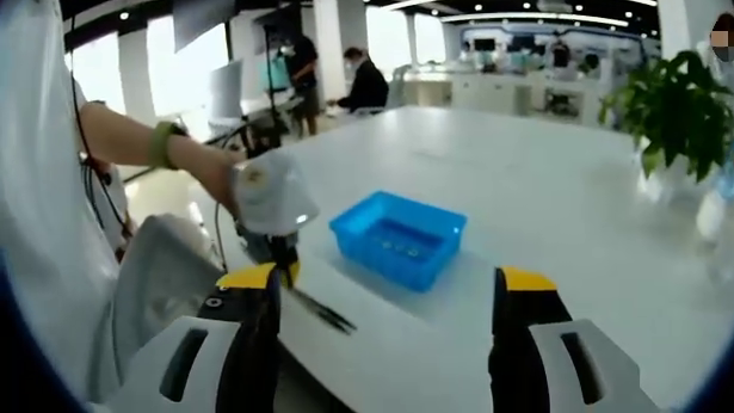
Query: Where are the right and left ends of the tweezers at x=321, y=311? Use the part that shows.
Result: x=354, y=331 and x=290, y=288
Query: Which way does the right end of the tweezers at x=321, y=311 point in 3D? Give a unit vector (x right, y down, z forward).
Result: (0.79, 0.26, -0.56)
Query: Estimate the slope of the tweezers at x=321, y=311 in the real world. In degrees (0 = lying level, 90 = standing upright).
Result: 0°
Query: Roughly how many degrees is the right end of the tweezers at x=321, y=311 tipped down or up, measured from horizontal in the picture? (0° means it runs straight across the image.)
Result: down by 34°
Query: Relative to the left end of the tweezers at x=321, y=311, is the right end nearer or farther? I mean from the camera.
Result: nearer
